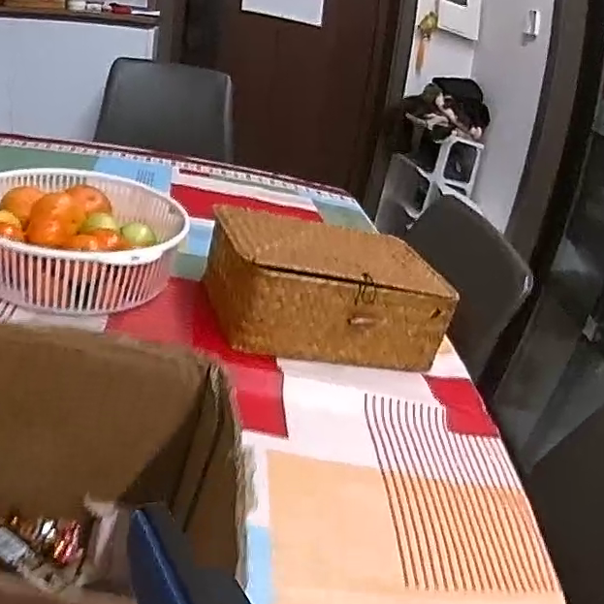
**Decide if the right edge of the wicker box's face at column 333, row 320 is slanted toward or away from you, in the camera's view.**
Away from me

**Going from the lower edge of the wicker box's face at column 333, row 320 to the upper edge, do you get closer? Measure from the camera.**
Yes

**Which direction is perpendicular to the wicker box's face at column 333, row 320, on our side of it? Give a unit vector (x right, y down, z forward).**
x=0.32, y=0.45, z=-0.83

